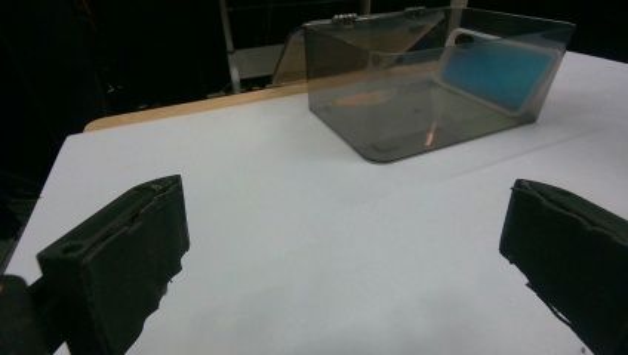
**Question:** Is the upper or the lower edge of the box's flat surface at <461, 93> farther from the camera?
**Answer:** lower

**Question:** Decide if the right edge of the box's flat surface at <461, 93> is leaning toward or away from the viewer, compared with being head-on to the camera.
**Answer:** away

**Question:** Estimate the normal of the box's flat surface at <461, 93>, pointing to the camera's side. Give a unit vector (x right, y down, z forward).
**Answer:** x=0.39, y=0.53, z=-0.76

